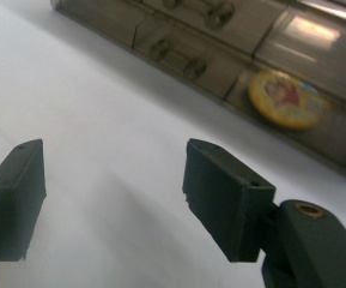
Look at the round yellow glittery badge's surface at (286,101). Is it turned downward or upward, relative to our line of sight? Downward.
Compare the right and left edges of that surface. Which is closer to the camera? The right edge.
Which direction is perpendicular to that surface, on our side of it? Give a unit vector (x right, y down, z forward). [-0.47, 0.62, -0.63]
